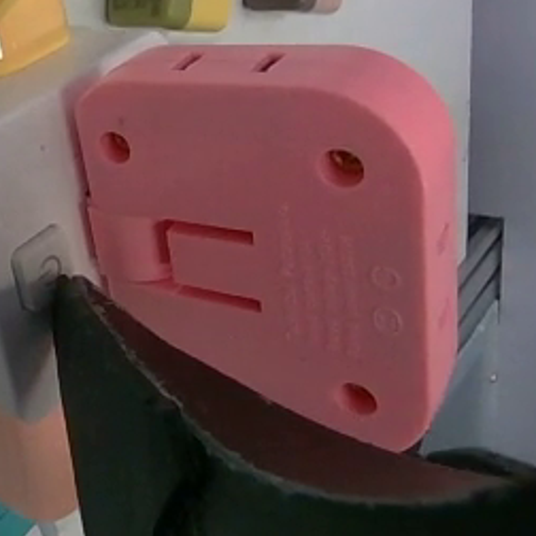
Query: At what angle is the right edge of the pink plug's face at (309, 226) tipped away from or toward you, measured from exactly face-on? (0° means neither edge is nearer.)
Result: Toward by 24°.
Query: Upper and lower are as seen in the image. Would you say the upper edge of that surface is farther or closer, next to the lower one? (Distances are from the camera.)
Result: Closer.
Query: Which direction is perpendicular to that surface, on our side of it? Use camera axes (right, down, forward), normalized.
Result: x=-0.40, y=0.51, z=-0.76
